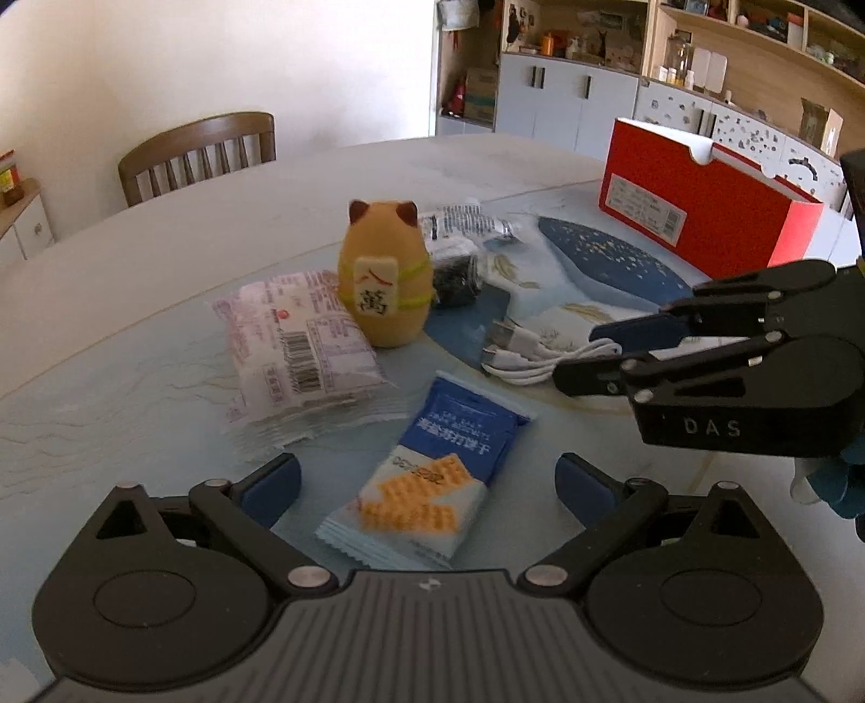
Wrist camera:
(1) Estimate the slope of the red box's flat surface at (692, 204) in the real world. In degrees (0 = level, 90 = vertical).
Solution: 90 deg
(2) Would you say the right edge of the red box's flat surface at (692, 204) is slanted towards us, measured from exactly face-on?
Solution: yep
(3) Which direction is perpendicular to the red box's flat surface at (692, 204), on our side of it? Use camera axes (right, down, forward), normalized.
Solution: x=-0.87, y=0.30, z=-0.40
